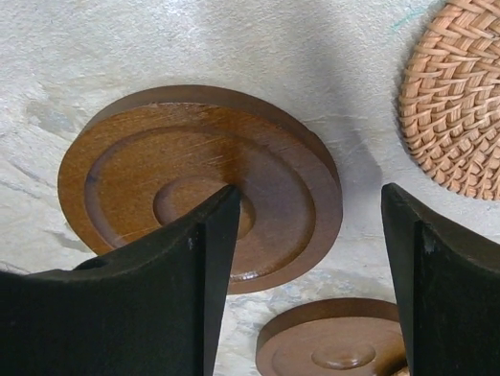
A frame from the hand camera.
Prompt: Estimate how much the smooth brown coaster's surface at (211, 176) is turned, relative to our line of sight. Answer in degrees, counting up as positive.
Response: -42

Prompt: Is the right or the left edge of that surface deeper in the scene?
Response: The left edge

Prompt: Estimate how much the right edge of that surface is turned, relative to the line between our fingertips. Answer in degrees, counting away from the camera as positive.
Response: 2

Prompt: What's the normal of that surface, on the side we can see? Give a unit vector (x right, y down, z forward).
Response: [-0.10, 0.68, -0.73]

